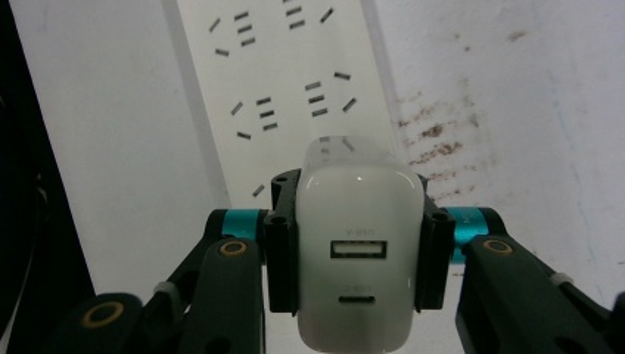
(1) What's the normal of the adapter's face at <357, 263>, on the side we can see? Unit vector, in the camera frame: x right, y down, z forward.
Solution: (-0.02, 0.23, -0.97)
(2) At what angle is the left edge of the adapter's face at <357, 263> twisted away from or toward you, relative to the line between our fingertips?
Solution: 1 degree away from me
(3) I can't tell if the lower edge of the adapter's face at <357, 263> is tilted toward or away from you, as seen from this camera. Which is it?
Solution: Away from me
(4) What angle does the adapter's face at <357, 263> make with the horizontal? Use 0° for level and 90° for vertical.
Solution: 13 degrees
